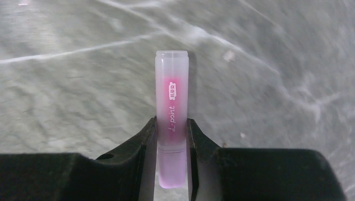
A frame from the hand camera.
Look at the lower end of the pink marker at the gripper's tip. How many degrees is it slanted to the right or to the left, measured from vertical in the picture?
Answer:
0 deg
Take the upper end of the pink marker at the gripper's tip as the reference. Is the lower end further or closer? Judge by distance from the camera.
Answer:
Further
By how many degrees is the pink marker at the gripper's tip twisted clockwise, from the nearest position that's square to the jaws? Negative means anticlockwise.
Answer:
1
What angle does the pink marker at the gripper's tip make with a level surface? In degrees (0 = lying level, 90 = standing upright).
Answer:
4 deg
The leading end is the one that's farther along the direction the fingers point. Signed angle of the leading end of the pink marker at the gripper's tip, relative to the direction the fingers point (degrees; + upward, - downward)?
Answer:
57
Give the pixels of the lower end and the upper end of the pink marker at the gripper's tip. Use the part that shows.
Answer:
(171,188) and (172,50)
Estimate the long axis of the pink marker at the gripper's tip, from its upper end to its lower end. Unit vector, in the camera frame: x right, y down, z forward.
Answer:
(-0.01, 0.96, 0.30)
